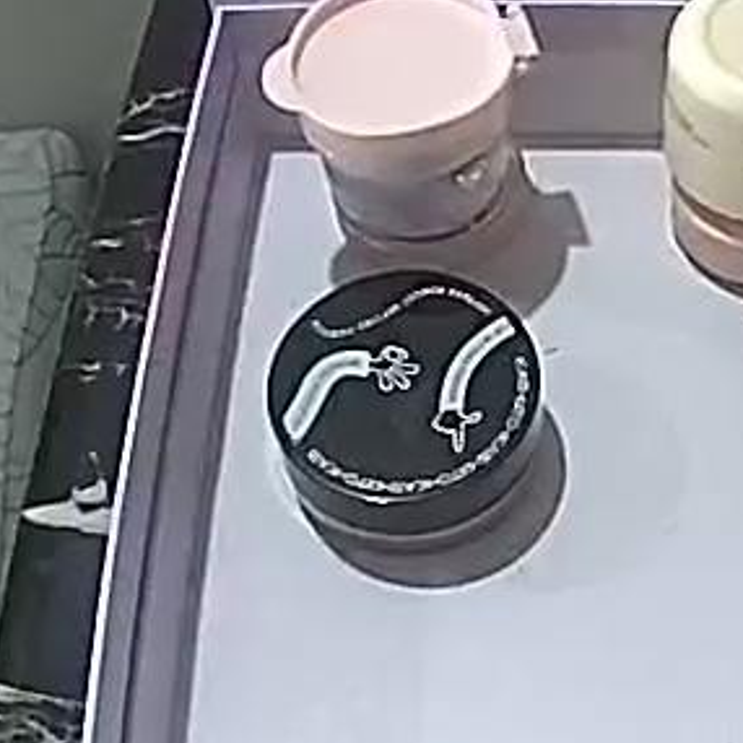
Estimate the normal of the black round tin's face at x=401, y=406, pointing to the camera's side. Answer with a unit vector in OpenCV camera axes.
x=-0.11, y=-0.53, z=-0.84
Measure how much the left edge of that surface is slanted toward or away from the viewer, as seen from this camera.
7 degrees away from the viewer
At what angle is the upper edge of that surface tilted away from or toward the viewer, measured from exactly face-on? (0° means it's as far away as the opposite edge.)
31 degrees away from the viewer
